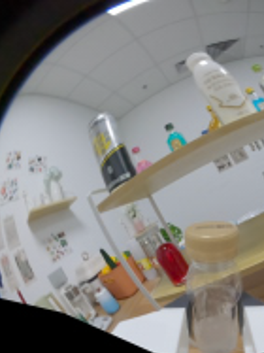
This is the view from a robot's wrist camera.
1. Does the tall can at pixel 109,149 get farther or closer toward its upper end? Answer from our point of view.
Farther.
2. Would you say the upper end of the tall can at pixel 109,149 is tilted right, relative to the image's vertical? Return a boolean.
False
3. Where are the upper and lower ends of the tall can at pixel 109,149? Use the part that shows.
97,115 and 124,183
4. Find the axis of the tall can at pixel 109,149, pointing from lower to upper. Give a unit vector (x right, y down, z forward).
[-0.45, -0.86, 0.23]
